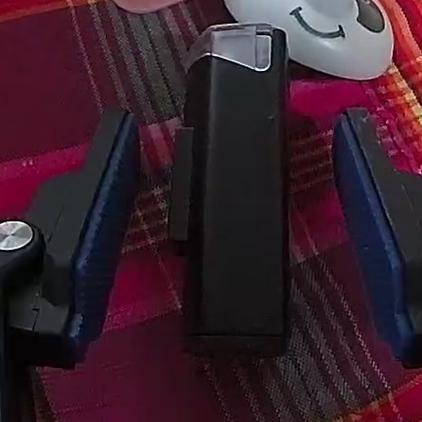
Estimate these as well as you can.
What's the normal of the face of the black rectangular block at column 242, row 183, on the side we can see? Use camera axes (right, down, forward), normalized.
(0.05, -0.20, -0.98)

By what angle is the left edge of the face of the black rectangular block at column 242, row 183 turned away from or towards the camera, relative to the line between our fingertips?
towards the camera by 4 degrees

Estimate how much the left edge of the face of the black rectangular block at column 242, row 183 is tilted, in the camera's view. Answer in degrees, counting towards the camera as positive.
6

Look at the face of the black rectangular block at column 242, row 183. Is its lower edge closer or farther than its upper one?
closer

